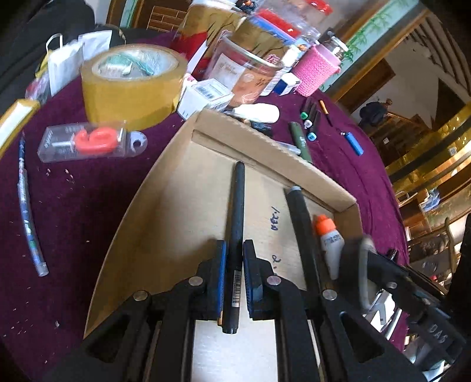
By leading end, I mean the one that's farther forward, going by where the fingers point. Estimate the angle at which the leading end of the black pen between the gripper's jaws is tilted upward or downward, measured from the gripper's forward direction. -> Upward by 40°
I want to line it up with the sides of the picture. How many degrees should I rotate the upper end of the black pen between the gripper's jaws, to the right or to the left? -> Turn it to the left by 3°
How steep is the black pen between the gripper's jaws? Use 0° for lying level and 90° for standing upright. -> 5°
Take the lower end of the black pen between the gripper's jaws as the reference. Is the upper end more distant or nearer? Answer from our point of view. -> More distant
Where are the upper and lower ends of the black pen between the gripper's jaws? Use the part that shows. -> [239, 161] and [230, 333]
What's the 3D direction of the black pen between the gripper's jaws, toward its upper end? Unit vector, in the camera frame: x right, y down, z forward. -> [0.05, -0.80, 0.60]
